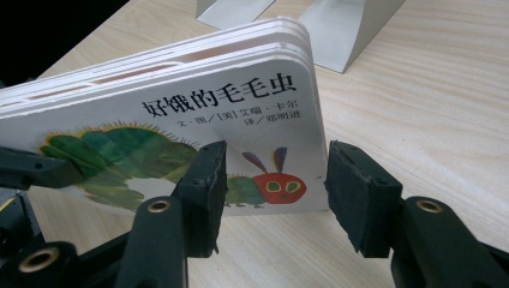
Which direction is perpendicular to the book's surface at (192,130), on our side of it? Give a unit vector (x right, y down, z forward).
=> x=-0.09, y=0.78, z=-0.62
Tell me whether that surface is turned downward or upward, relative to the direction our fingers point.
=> Down
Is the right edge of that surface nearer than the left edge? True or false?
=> True
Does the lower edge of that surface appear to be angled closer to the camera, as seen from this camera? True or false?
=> False
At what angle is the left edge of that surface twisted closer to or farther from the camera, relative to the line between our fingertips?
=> 5° farther
